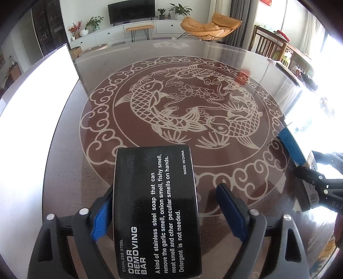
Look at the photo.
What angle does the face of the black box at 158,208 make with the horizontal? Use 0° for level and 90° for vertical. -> 1 degree
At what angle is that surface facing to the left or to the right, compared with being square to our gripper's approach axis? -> To the right by 1 degree
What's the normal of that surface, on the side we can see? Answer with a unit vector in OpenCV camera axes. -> [0.04, -0.56, -0.83]
